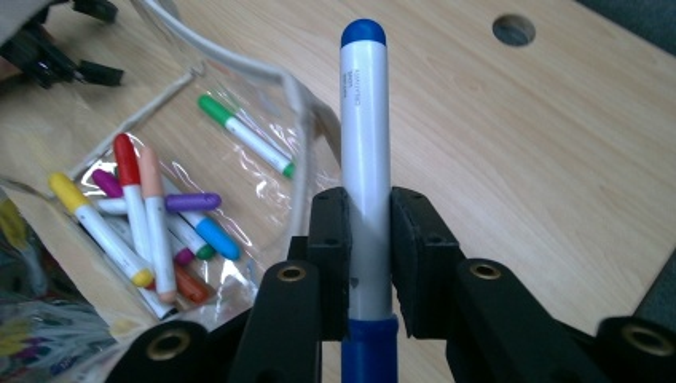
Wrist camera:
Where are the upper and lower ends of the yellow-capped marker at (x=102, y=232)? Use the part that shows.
(x=51, y=174) and (x=148, y=285)
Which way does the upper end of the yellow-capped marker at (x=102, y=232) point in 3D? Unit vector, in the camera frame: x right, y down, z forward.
(-0.74, -0.63, 0.23)
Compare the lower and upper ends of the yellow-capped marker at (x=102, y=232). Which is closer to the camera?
lower
